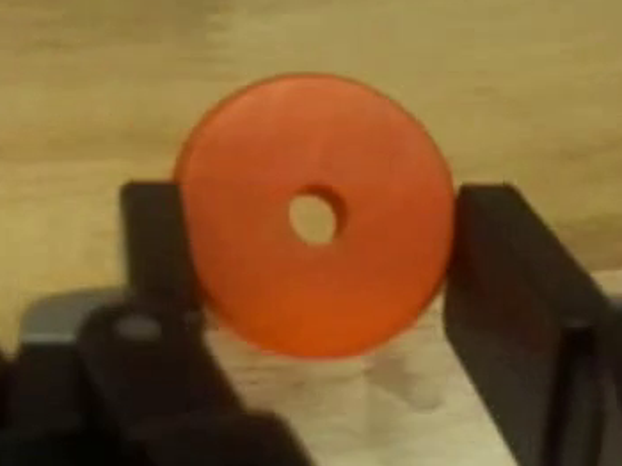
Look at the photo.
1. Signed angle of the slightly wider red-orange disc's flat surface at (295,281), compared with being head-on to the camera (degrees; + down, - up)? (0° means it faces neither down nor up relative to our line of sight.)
-3
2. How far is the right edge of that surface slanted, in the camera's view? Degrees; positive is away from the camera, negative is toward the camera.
8
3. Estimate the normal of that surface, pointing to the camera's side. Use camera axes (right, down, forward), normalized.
[0.14, -0.09, -0.99]
